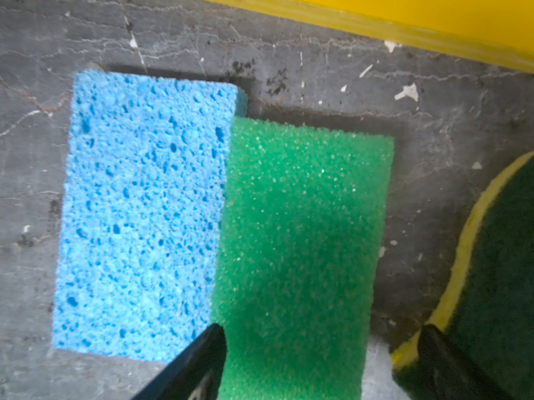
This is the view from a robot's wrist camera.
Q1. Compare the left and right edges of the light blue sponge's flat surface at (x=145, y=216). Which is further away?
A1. the left edge

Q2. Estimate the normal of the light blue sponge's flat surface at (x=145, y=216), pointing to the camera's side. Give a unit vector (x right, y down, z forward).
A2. x=-0.28, y=0.03, z=-0.96

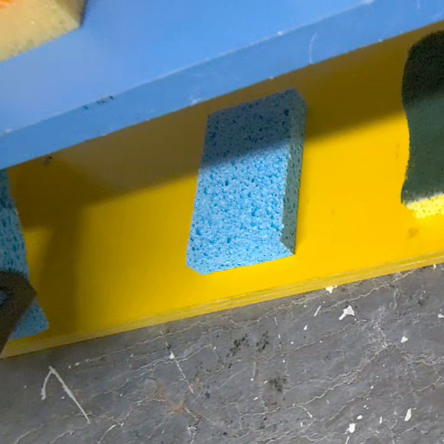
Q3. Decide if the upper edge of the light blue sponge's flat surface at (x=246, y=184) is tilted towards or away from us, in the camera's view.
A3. away from us

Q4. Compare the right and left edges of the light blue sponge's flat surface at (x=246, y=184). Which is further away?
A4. the left edge

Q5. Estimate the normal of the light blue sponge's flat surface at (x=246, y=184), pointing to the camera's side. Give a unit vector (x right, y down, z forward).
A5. x=-0.65, y=-0.49, z=-0.58

